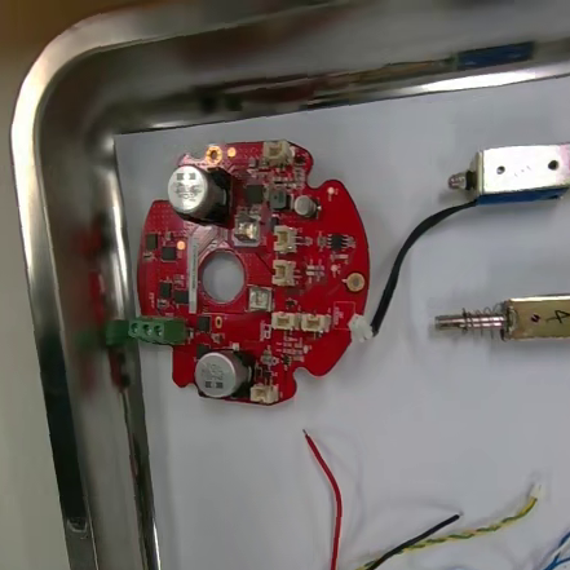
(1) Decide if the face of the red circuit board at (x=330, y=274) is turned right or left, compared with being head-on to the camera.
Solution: left
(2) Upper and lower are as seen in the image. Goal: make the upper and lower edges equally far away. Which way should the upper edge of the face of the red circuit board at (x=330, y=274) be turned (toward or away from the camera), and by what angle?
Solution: turn it toward the camera by 4 deg
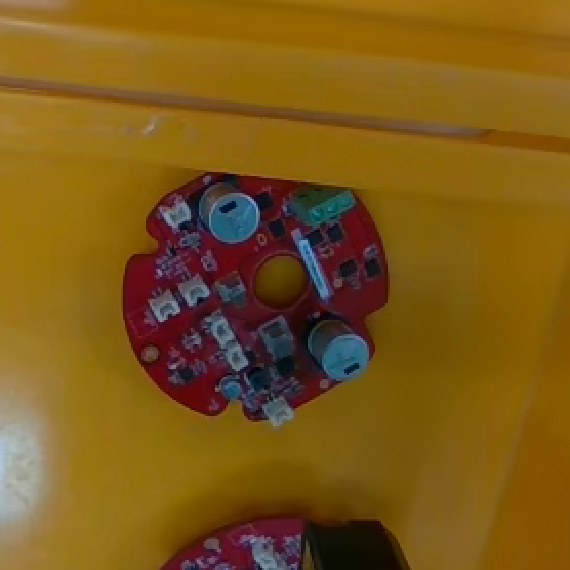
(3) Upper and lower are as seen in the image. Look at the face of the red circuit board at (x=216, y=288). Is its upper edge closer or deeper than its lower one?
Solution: closer
